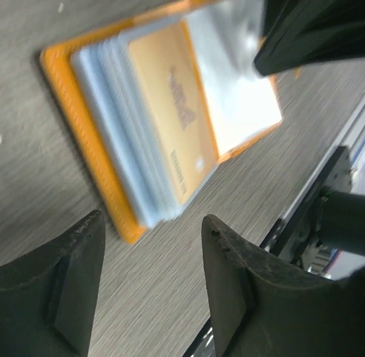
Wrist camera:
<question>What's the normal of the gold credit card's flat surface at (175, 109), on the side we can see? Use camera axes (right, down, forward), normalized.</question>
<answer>(0.81, 0.03, -0.58)</answer>
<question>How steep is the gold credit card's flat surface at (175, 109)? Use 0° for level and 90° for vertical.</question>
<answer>9°</answer>
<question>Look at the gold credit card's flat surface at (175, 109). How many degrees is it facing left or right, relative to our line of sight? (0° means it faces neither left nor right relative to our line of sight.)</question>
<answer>53° right</answer>
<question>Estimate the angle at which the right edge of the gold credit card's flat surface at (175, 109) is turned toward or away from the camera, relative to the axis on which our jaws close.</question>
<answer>50° away from the camera</answer>
